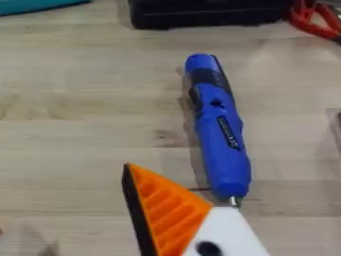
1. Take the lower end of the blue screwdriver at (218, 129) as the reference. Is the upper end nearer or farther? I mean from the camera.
farther
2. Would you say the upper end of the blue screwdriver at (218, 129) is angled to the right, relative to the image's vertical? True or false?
false
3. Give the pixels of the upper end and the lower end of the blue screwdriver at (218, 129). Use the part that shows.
(199, 52) and (237, 207)
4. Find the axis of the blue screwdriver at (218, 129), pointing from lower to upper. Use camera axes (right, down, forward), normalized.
x=-0.14, y=-0.84, z=0.52
